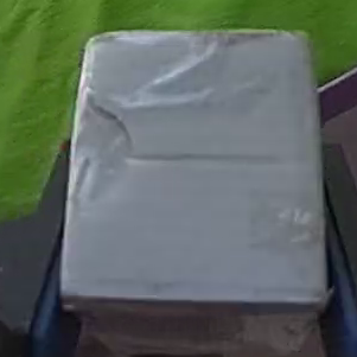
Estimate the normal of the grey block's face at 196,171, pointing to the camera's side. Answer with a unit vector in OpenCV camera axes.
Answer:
x=-0.03, y=-0.38, z=-0.93
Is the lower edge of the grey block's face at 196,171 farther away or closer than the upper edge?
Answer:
closer
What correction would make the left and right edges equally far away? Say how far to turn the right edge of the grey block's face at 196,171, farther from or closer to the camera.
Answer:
turn it 1 degree farther from the camera
